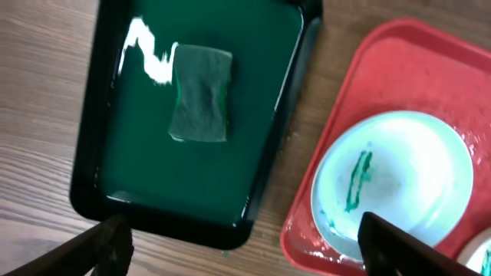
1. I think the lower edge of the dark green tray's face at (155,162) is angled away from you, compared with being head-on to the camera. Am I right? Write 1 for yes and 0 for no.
1
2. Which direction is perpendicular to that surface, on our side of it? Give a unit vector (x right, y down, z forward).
(0.04, 0.21, -0.98)
